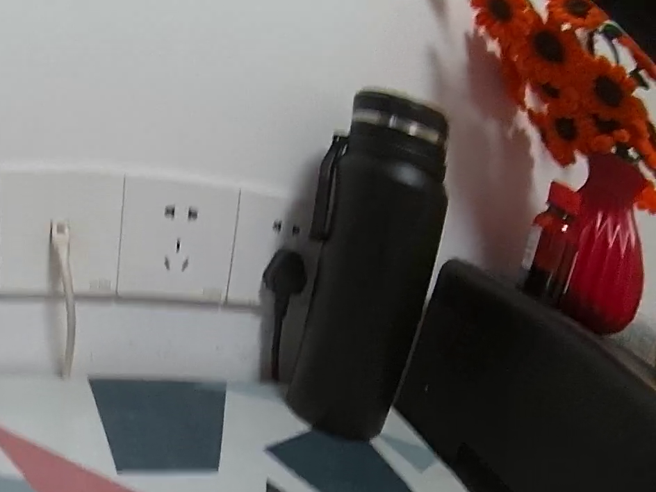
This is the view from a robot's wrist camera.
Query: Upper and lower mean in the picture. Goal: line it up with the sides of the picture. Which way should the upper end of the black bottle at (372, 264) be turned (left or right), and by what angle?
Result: turn it left by 11°
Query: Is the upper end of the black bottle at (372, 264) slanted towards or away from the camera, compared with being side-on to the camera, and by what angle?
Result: towards the camera by 8°
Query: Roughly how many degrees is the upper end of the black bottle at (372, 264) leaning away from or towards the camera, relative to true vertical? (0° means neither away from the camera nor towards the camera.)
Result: away from the camera by 1°
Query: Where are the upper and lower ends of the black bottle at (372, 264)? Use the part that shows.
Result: (393, 94) and (330, 433)
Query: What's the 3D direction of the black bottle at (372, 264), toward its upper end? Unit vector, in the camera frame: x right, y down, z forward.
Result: x=0.20, y=-0.97, z=-0.11
